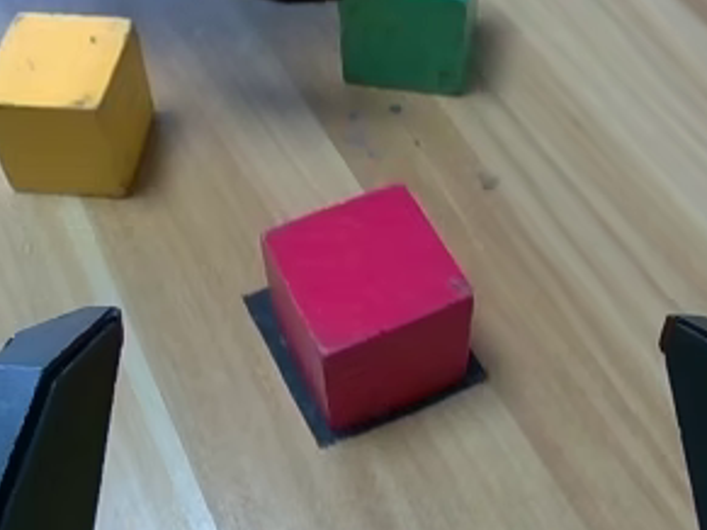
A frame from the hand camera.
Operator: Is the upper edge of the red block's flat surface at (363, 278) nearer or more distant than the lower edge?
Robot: more distant
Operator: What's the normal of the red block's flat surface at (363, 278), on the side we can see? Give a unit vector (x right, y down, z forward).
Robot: (-0.04, -0.59, -0.81)
